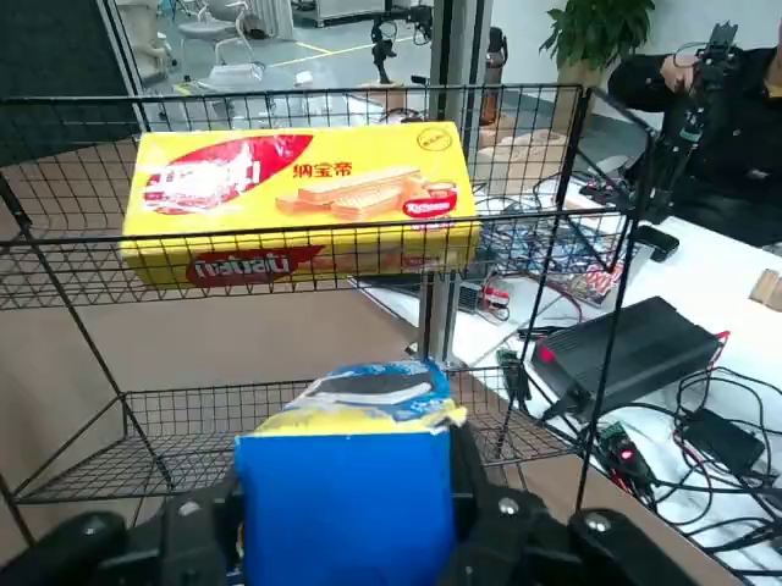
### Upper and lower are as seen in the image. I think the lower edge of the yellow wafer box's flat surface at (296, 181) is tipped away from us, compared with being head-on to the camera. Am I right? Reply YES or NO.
NO

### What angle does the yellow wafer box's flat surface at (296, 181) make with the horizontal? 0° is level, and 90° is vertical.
21°

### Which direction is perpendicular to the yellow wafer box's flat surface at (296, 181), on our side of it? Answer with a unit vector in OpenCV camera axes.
(0.03, -0.50, -0.86)

